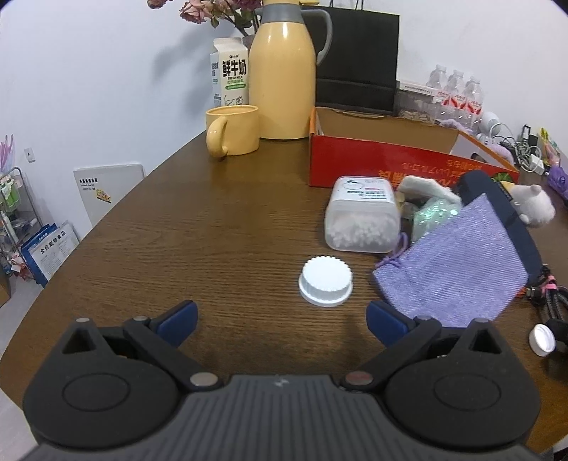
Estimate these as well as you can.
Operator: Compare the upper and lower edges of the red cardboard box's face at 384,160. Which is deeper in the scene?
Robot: lower
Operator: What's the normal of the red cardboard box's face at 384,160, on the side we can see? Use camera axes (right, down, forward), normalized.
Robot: x=-0.12, y=0.62, z=-0.77
